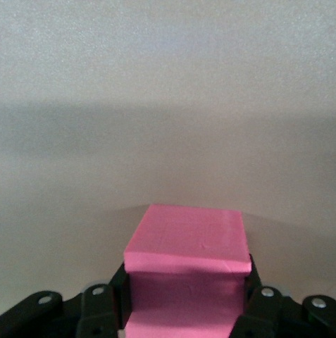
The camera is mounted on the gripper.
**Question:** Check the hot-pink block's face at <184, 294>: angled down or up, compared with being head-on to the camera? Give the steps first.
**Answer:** Normal (right, down, forward): [-0.19, 0.25, -0.95]
Result: down

